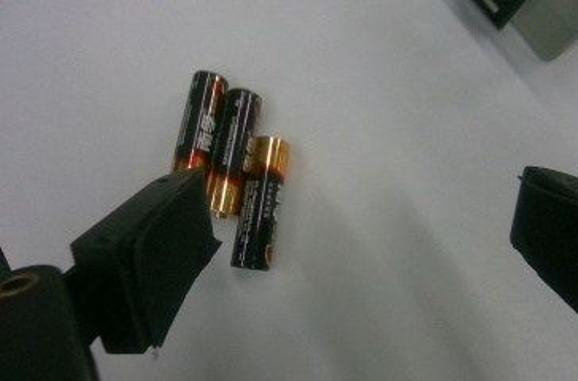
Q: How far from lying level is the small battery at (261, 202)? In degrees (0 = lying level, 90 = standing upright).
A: 2 degrees
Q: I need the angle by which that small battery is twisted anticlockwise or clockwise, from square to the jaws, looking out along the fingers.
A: 11 degrees clockwise
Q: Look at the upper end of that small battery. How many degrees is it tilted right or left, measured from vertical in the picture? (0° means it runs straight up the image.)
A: 12 degrees right
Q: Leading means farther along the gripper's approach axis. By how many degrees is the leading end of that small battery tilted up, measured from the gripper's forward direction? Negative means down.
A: 61
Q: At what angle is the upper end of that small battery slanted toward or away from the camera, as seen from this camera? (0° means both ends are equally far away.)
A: 7 degrees away from the camera
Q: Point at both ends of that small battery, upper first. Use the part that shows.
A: (275, 137) and (247, 268)
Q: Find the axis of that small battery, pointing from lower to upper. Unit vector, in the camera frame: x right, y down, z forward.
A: x=0.19, y=-0.97, z=0.16
